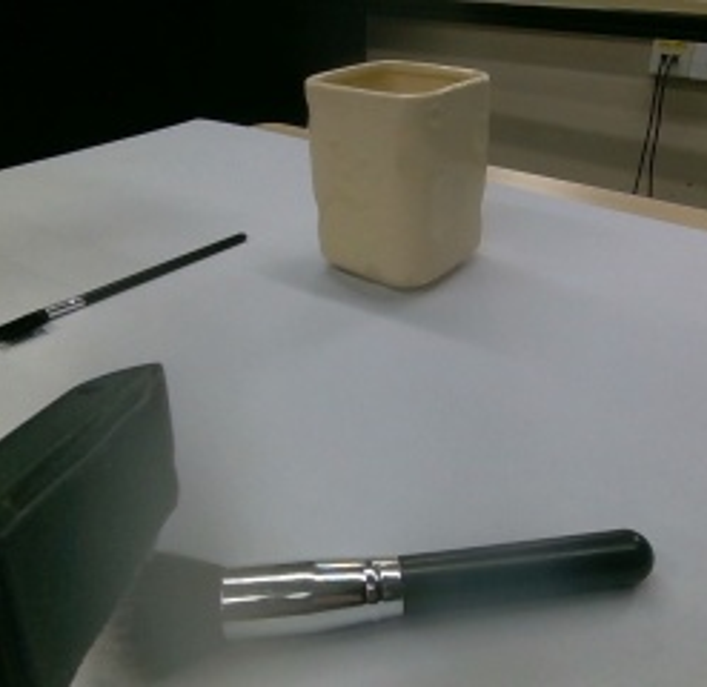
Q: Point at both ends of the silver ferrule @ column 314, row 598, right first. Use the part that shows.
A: column 401, row 584 and column 222, row 611
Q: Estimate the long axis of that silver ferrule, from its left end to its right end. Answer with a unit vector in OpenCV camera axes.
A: [0.99, -0.10, 0.04]
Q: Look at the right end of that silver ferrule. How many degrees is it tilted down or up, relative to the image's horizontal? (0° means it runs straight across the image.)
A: 9 degrees up
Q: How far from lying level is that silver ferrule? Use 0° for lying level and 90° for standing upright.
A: 0 degrees
